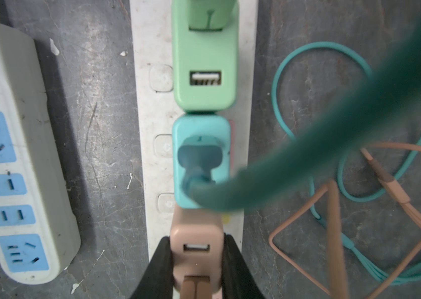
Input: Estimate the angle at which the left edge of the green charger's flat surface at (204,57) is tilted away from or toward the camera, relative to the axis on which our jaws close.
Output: 2 degrees toward.
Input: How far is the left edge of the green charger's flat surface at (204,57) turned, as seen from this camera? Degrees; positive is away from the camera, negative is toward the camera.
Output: -5
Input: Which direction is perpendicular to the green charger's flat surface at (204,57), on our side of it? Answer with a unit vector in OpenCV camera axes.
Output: [0.13, 0.24, -0.96]
